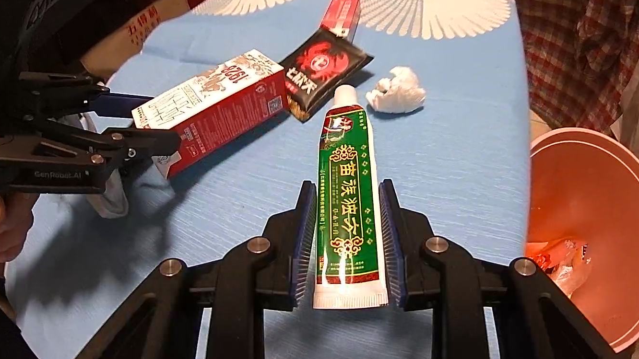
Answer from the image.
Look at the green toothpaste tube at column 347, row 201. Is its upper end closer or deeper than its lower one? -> deeper
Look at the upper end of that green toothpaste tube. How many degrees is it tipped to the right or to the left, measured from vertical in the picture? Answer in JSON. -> {"direction": "none", "degrees": 0}
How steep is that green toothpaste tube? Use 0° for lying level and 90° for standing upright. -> 0°
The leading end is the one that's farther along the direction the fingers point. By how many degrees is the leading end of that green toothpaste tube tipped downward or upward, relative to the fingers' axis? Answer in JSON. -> {"direction": "up", "degrees": 32}
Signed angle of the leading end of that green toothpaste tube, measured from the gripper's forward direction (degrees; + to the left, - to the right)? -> 0
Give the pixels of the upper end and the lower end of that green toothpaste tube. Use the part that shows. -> column 346, row 93 and column 348, row 309
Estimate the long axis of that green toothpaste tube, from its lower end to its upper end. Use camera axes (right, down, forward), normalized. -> x=0.05, y=-0.85, z=0.52
